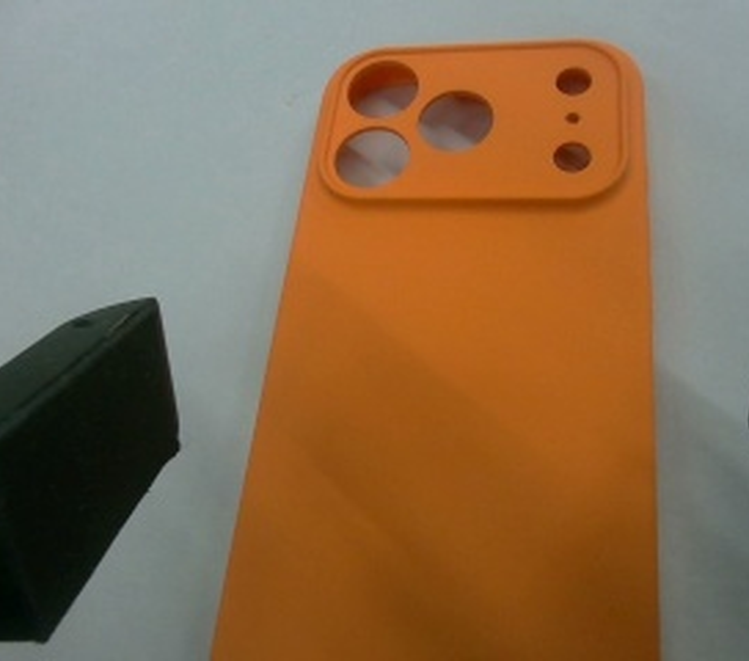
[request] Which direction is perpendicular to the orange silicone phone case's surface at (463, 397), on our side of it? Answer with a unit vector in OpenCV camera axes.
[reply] [-0.22, -0.35, -0.91]
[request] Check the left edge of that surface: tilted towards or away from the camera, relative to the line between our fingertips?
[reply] away from the camera
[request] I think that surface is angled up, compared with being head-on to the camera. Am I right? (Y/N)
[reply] Y
